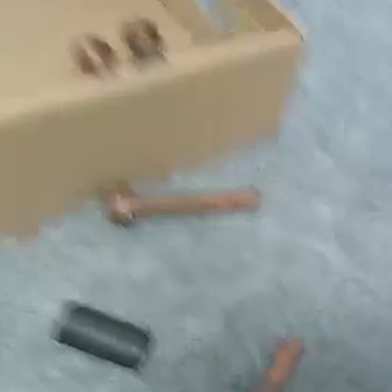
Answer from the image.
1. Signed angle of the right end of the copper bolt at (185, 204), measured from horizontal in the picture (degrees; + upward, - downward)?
3
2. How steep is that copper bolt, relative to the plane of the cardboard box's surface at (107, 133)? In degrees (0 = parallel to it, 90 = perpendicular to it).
17 degrees
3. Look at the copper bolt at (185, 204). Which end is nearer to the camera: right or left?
Left
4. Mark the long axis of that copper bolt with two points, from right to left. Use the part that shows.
(260, 201) and (105, 208)
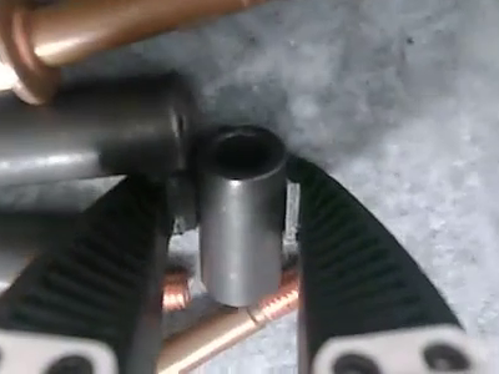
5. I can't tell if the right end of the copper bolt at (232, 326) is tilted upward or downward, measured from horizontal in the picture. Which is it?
Up
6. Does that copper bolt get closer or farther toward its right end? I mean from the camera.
Closer
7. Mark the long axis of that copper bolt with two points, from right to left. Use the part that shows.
(305, 293) and (153, 362)
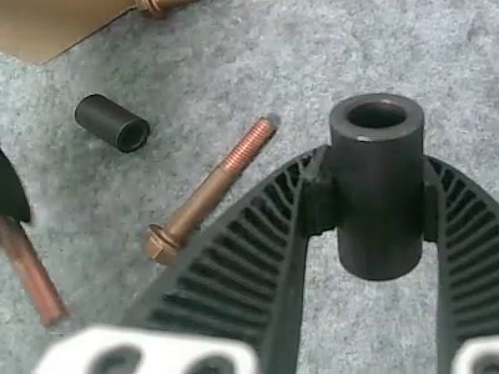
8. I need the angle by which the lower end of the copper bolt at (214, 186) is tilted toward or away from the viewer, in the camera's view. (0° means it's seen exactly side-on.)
Away by 7 degrees
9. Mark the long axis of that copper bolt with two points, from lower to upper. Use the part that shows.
(151, 258) and (272, 122)
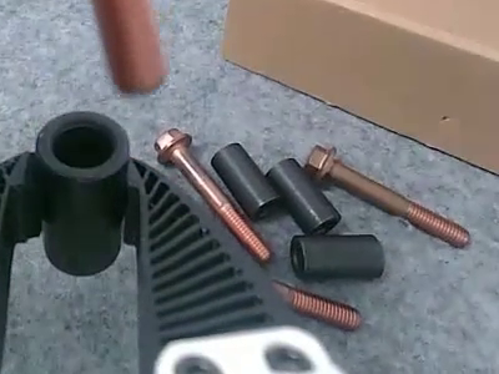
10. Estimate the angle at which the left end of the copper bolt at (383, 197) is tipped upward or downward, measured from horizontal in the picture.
Up by 28 degrees
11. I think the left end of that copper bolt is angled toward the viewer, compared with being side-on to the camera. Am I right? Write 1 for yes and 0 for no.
1
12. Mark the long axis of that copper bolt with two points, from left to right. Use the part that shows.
(308, 157) and (469, 242)
